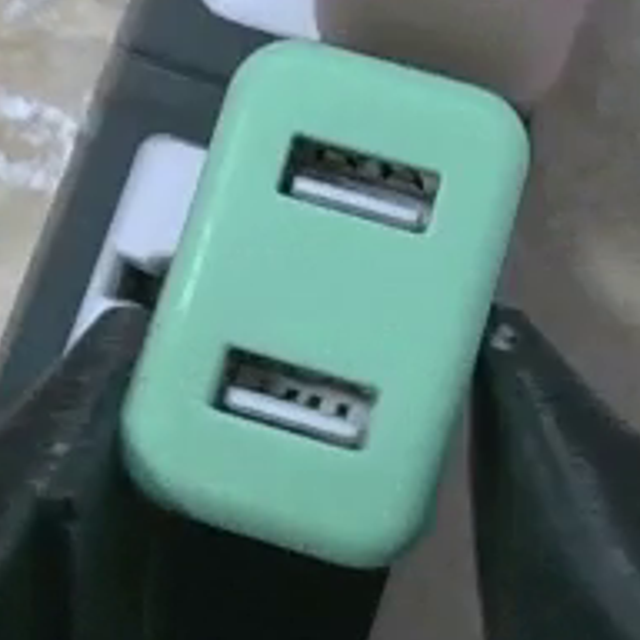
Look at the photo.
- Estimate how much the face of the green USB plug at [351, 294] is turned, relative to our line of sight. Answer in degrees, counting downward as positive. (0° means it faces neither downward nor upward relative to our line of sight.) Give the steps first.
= Normal (right, down, forward): [0.00, -0.13, -0.99]
Result: -8
